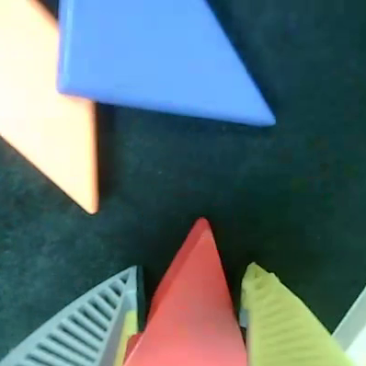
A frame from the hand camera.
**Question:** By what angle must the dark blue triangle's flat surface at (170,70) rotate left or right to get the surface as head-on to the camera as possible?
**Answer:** Turn it left by 14°

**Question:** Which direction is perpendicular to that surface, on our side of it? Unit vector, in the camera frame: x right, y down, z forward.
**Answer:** (0.26, 0.30, -0.92)

